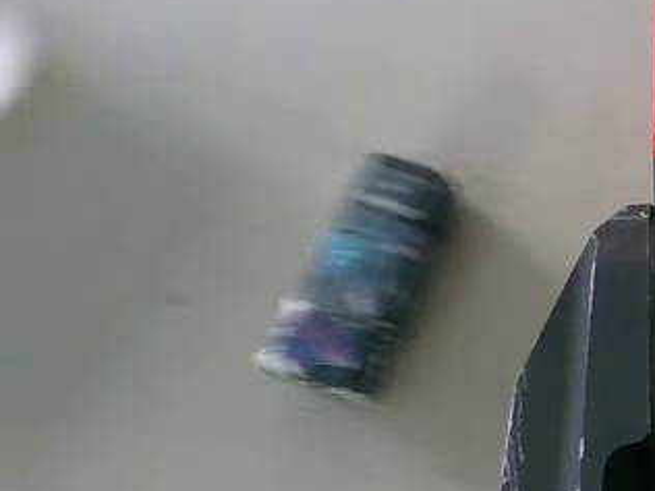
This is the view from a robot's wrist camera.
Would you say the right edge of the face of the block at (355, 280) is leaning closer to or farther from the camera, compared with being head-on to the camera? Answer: closer to the camera
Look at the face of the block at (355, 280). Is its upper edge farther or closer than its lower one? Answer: farther
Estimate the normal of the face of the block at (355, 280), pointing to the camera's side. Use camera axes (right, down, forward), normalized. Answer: x=-0.37, y=-0.32, z=-0.87
